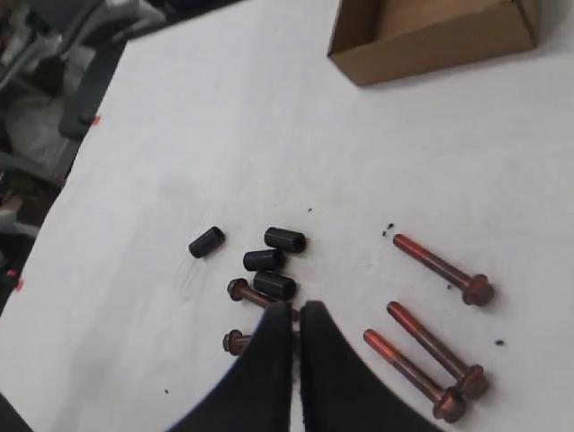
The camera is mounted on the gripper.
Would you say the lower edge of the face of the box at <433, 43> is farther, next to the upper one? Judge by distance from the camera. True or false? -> True
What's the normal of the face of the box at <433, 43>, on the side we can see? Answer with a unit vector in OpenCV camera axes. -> x=-0.19, y=0.96, z=-0.22
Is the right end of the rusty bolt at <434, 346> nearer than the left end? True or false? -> True
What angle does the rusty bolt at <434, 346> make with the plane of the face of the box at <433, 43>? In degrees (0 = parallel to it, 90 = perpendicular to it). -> 32°
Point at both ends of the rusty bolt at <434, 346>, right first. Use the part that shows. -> <484, 393> and <389, 303>
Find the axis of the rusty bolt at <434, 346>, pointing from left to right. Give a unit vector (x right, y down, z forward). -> x=0.48, y=0.48, z=-0.74
